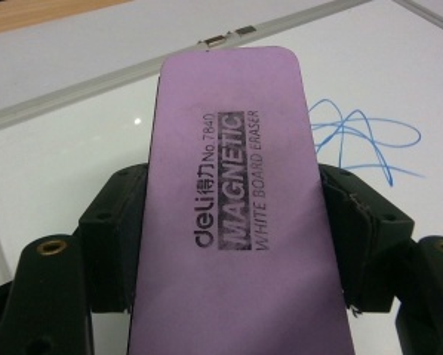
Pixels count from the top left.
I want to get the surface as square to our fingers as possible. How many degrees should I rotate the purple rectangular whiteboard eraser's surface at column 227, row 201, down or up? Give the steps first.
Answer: Normal (right, down, forward): x=0.02, y=-0.43, z=-0.90
Fingers: x=-0.06, y=-0.30, z=0.95
Result: turn it 43 degrees down
